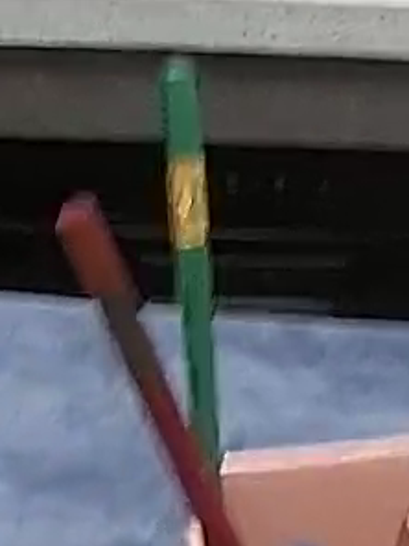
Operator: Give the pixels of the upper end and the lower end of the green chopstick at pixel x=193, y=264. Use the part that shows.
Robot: x=177, y=57 and x=208, y=470
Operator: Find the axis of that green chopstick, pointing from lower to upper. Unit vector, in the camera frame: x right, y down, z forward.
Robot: [-0.07, -0.95, -0.30]
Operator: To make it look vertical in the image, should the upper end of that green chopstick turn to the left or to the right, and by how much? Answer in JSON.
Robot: {"turn": "right", "degrees": 4}
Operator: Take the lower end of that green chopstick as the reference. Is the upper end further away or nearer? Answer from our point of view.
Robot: nearer
